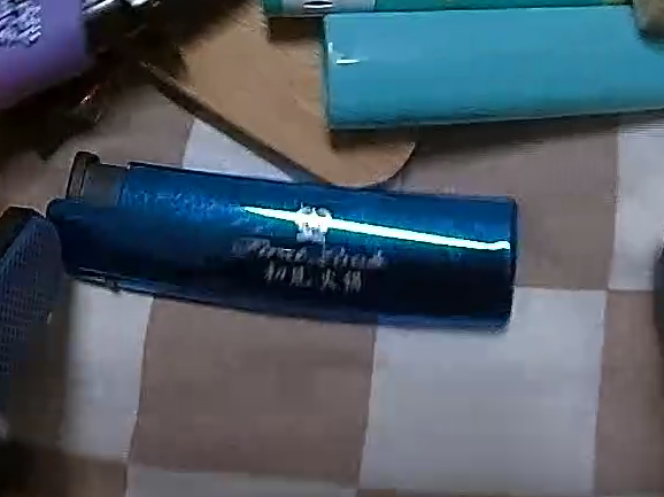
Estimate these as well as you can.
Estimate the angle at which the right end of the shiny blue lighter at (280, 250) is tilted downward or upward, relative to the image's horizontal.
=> Downward by 7°.
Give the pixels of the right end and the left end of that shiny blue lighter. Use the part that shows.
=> (516, 270) and (46, 212)
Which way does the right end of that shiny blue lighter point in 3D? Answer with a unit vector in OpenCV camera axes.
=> [0.99, 0.10, -0.03]
